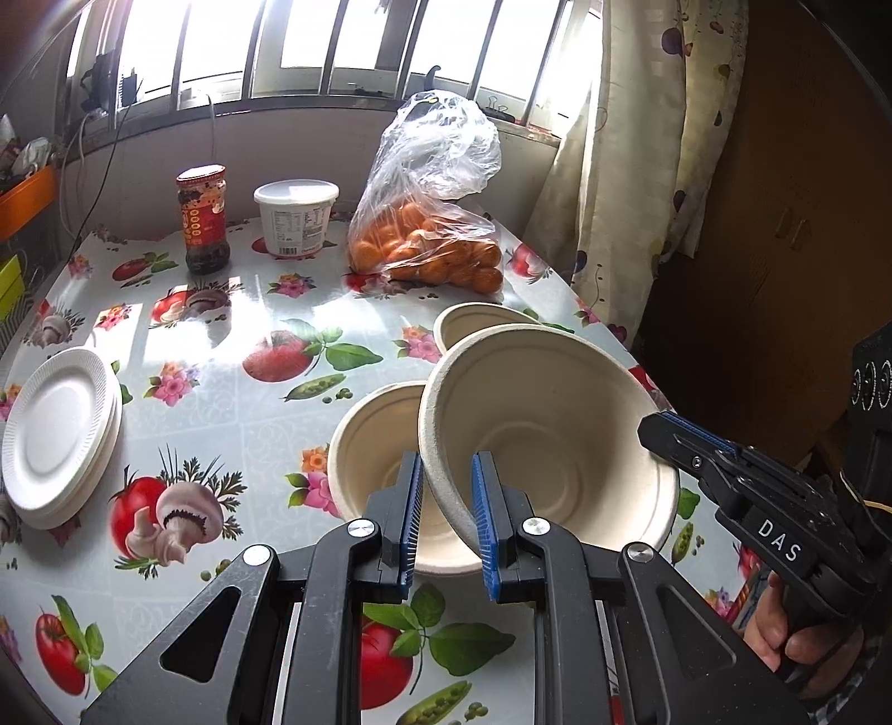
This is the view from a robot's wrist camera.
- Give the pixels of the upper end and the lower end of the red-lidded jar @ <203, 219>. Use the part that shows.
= <202, 166> and <209, 273>
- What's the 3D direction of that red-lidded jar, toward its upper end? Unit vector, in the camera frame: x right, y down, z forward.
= (0.23, -0.74, -0.64)
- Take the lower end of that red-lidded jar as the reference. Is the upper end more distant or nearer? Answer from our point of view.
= nearer
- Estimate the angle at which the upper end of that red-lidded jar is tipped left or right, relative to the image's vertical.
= left by 4 degrees
